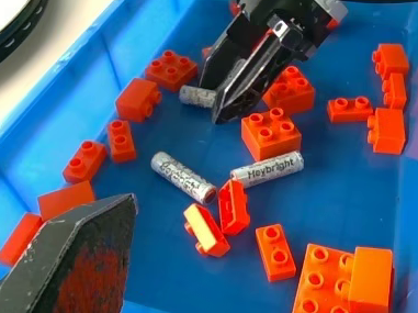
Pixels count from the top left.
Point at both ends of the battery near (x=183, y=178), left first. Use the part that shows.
(x=153, y=156) and (x=213, y=198)
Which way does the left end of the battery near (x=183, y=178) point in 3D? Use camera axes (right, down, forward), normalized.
x=-0.73, y=-0.48, z=0.49
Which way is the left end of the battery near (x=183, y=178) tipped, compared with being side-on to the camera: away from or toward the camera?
Away
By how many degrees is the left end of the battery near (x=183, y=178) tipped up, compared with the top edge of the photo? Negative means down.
35
